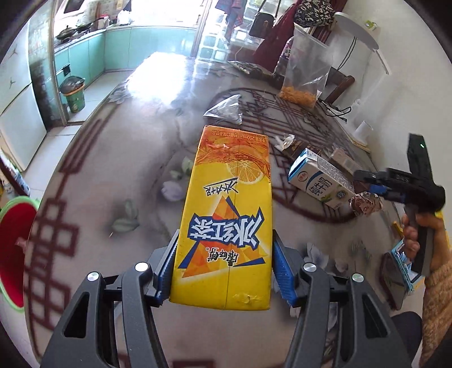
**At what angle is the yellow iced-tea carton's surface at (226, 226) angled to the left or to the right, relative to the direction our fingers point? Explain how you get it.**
Normal (right, down, forward): (0.09, -0.52, -0.85)
Fingers: (-0.01, -0.23, 0.97)
Result: 6° right.

